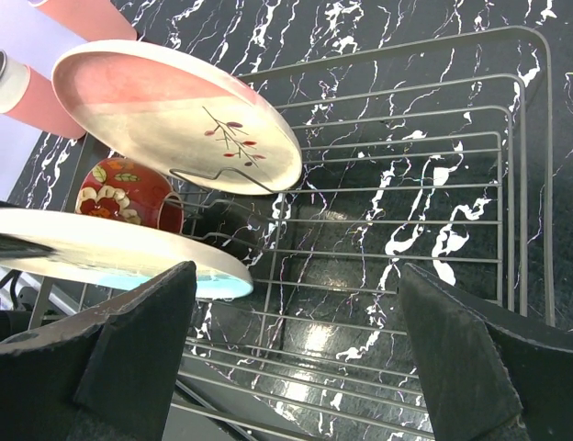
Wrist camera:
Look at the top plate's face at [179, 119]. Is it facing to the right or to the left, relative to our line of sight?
left
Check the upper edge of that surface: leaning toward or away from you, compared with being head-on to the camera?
toward
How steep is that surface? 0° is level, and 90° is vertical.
81 degrees
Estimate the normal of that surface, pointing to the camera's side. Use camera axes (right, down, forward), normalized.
(-0.24, 0.90, -0.35)
